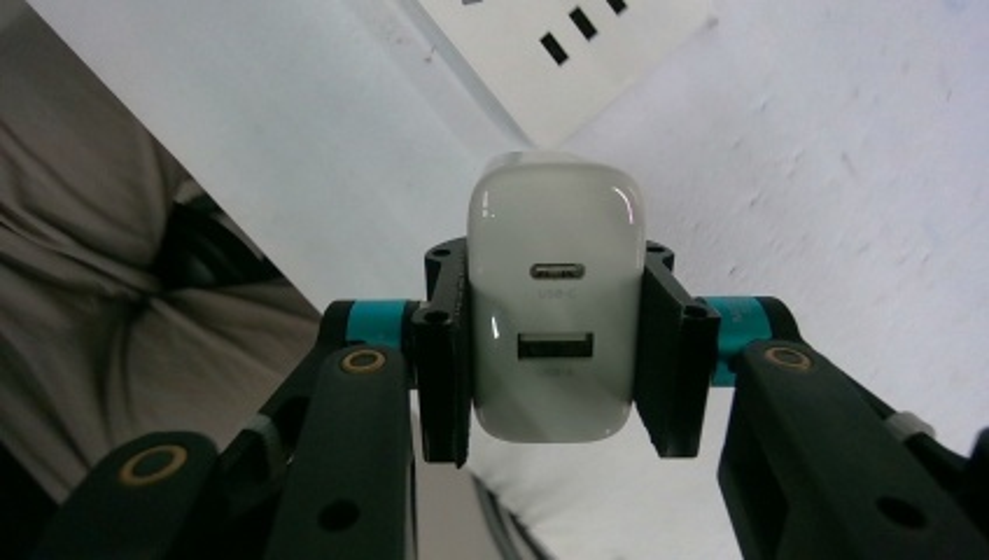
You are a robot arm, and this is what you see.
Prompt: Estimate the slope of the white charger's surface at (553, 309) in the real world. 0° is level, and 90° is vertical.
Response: 2°

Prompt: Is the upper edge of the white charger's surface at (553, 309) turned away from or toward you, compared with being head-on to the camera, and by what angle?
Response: Toward by 16°

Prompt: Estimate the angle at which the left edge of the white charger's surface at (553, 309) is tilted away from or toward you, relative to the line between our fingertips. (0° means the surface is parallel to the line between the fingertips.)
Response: Away by 1°

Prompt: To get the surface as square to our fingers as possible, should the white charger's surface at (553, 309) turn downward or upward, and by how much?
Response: Turn it down by 6°

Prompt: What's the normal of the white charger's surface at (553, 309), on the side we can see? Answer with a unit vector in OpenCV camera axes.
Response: (-0.02, 0.21, -0.98)

